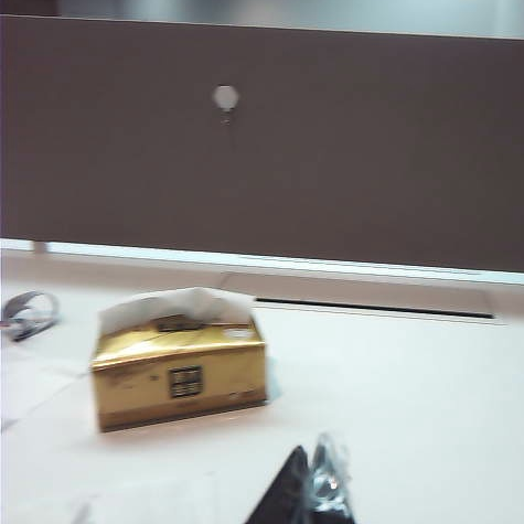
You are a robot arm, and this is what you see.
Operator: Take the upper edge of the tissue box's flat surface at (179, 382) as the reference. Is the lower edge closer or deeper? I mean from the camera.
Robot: deeper
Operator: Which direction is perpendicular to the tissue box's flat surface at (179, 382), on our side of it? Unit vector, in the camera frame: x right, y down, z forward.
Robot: (0.20, 0.27, -0.94)
